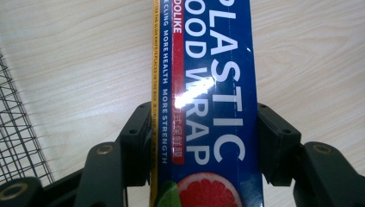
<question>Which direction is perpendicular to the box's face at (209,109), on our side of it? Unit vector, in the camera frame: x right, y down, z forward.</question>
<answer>x=0.17, y=-0.21, z=-0.96</answer>
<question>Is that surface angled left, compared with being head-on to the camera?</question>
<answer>No</answer>
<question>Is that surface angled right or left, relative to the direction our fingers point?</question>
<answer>Right</answer>
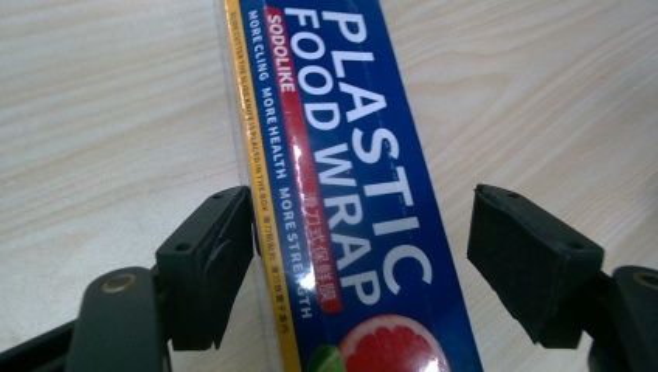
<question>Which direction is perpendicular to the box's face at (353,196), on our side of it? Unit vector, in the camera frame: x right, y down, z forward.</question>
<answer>x=0.26, y=-0.28, z=-0.93</answer>
